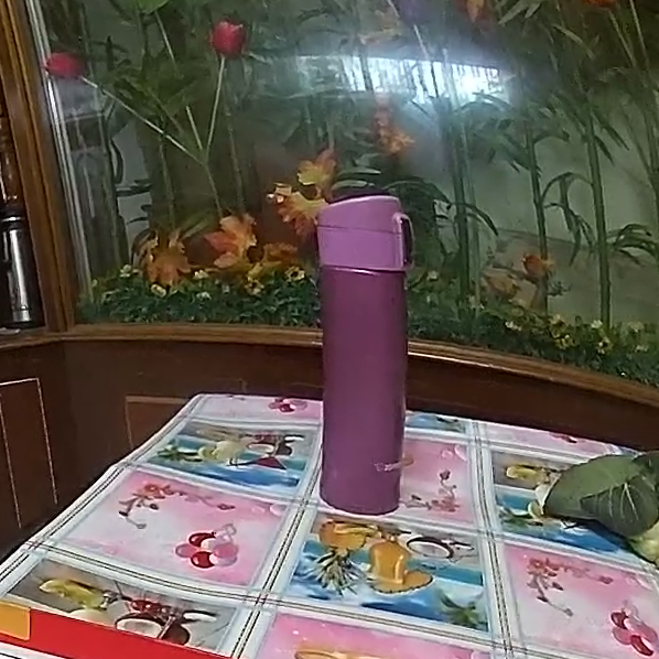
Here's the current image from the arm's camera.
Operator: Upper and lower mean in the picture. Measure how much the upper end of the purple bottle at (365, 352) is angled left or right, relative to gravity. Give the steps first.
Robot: Ends: upper (358, 193); lower (356, 513)
Axis, lower to upper (right, down, forward): (0.03, -0.99, -0.16)
Up: (0.08, -0.99, -0.14)
Result: left by 3 degrees
